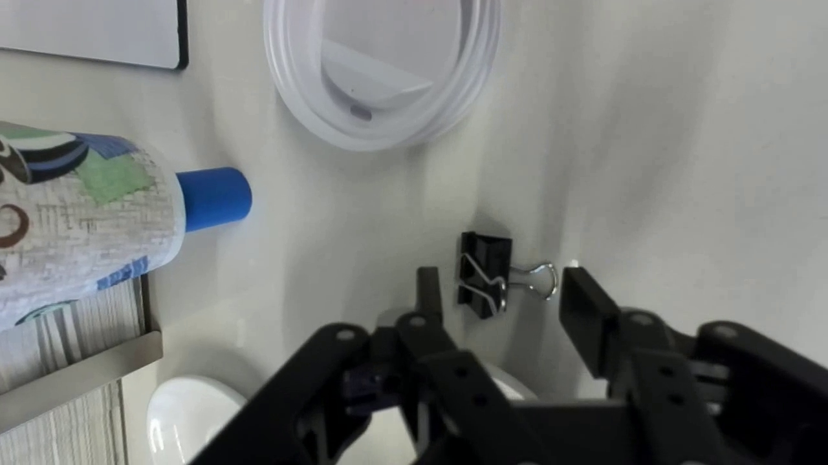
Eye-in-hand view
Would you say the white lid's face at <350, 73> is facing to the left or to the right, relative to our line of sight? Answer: left
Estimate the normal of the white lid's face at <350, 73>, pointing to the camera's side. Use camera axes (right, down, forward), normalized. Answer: [-0.35, 0.02, -0.94]
